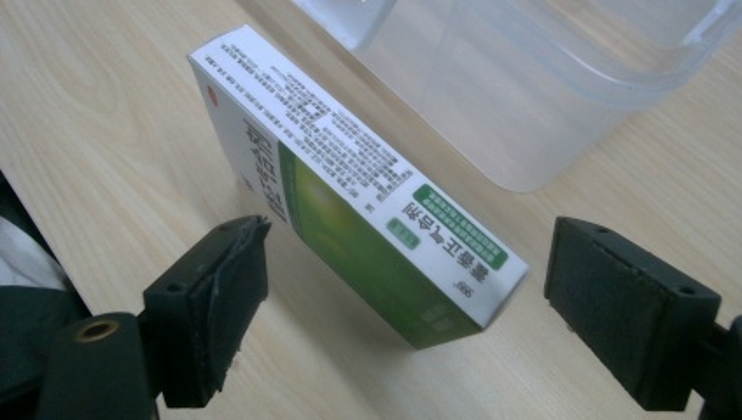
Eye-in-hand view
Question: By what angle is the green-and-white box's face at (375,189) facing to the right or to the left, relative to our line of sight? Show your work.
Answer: Normal (right, down, forward): (0.08, -0.37, -0.93)
Result: 5 degrees to the right

